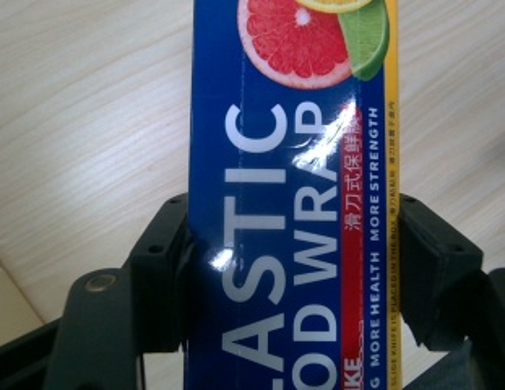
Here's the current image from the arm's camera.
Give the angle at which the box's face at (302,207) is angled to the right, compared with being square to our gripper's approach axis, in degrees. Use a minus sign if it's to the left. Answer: 1
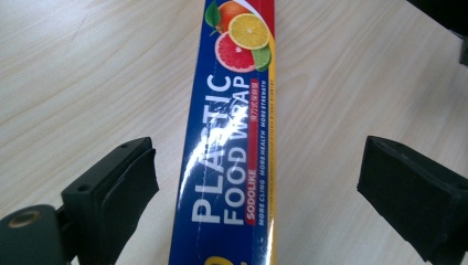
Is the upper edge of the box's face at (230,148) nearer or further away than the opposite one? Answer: Further away
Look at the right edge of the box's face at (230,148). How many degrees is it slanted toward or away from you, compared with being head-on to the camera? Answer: Away from me by 8°
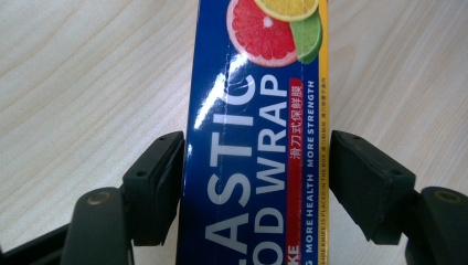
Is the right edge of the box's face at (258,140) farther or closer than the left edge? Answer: Farther
